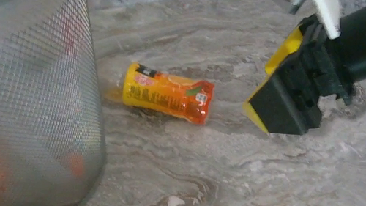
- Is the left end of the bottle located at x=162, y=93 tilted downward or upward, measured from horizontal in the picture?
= up
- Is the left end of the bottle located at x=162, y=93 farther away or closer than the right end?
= farther away
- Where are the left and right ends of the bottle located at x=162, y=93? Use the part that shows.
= x=109, y=79 and x=210, y=106
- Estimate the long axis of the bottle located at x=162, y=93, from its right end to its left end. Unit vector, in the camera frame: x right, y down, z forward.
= x=-0.96, y=-0.25, z=0.11
